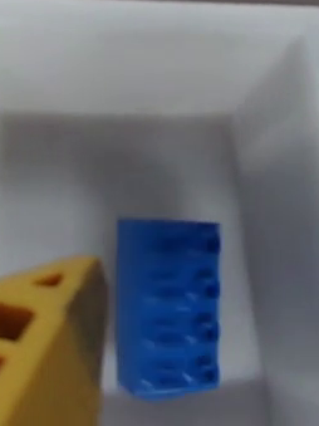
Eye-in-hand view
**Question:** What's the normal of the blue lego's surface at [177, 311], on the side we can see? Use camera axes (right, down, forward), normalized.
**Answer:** [0.04, -0.29, -0.96]

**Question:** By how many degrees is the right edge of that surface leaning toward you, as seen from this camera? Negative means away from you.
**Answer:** -4

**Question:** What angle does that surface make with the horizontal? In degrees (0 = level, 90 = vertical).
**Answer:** 12°.

